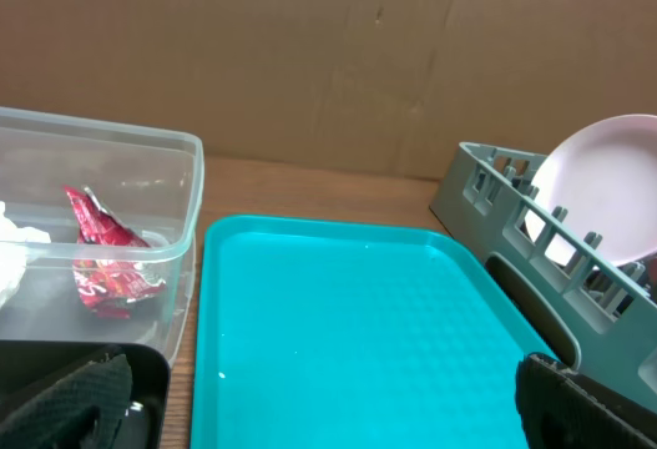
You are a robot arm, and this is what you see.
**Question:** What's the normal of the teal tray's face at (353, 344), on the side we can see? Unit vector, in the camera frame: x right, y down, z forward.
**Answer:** [0.22, -0.84, -0.50]

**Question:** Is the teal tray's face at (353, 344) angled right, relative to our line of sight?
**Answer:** Yes.

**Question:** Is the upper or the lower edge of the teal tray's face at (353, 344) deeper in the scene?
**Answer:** Upper.

